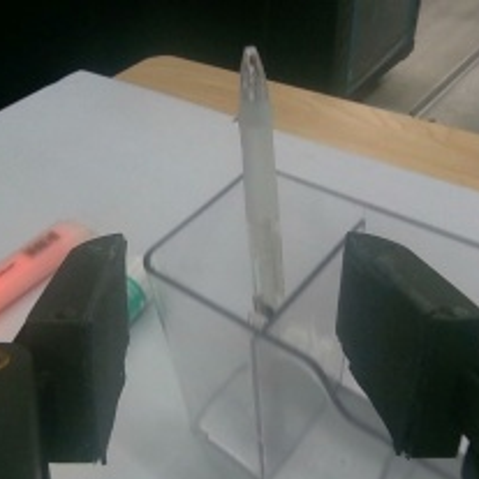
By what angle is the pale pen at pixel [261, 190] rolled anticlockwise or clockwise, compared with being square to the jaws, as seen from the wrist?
7 deg anticlockwise
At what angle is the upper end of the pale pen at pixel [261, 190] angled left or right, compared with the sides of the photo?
4 deg left
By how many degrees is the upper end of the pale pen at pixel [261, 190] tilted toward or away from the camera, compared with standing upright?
29 deg away from the camera
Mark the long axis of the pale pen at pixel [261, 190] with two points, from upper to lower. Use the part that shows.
[250, 46] and [270, 322]
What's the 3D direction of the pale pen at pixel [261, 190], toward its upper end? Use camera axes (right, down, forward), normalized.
x=-0.09, y=-0.97, z=-0.21
